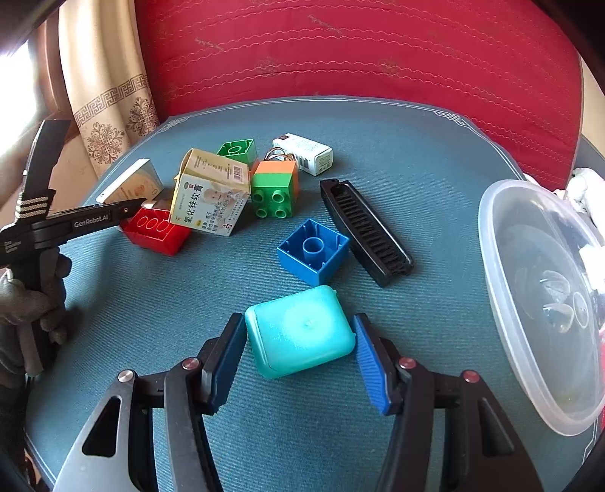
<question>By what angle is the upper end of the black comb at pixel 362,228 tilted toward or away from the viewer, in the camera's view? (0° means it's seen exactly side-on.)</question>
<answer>39° away.</answer>
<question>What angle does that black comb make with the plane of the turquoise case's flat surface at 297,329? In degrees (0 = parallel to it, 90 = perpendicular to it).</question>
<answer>4°.</answer>
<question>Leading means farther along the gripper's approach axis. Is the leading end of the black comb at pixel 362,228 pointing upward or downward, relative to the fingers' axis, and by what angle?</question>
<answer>36° up.</answer>
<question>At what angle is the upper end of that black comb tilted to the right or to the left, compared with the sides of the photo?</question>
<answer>34° left.</answer>
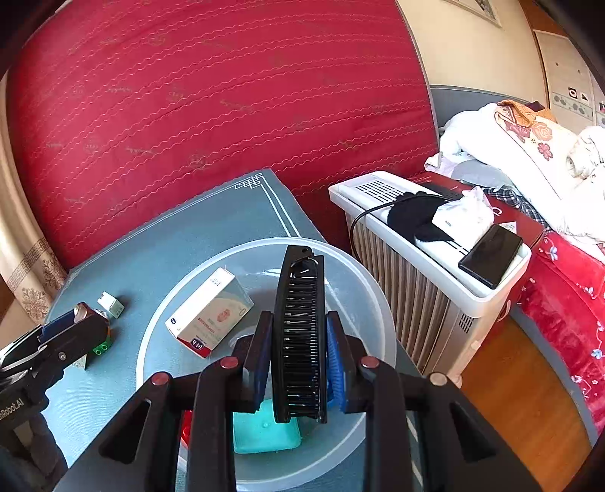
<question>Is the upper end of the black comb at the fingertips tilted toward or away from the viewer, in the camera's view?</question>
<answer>Away.</answer>
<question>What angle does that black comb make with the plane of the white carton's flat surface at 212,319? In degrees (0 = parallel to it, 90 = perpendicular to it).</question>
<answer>34°.</answer>
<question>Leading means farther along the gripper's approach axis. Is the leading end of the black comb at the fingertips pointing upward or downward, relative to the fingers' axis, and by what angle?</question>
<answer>39° up.</answer>
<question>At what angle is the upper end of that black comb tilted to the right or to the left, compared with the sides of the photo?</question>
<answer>2° right.</answer>
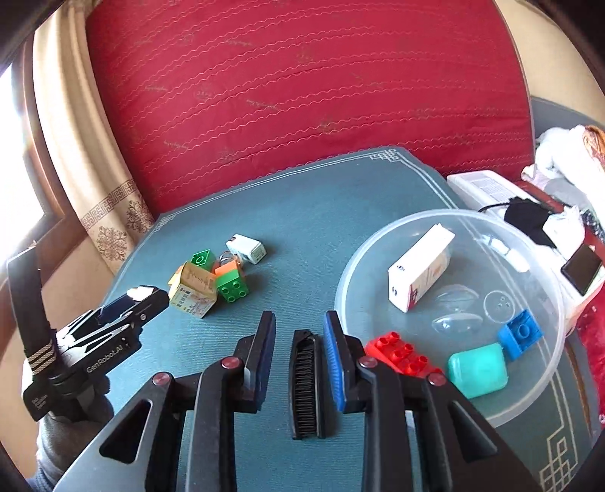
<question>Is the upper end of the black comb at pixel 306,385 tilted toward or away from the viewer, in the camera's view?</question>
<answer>Away.</answer>
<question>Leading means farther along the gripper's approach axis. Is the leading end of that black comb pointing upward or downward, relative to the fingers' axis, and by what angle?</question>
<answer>26° up.</answer>
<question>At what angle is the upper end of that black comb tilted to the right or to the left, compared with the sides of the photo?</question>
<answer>1° left.</answer>
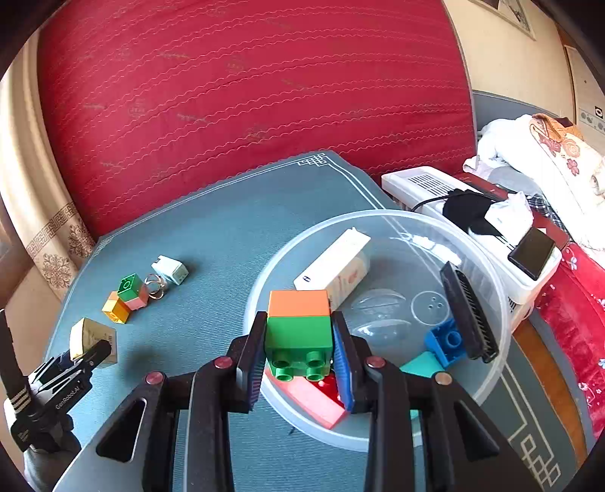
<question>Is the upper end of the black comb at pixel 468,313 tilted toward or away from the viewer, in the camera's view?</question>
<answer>Away.</answer>
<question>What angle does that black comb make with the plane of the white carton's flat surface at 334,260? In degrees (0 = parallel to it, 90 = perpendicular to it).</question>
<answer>11°.</answer>
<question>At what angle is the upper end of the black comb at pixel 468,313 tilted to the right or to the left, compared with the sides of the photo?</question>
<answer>22° left.</answer>
